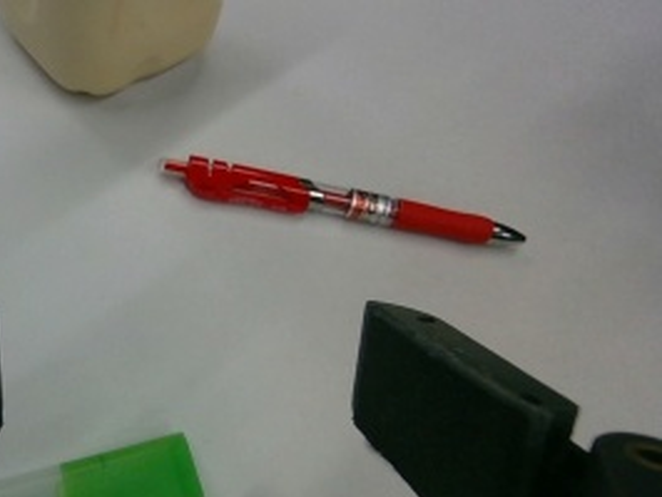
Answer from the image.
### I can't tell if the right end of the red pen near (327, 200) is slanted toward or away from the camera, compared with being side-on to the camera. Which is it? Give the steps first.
Ends: right (524, 237); left (161, 169)
Axis, left to right (right, down, forward): (0.93, 0.20, 0.32)
Result: Away.

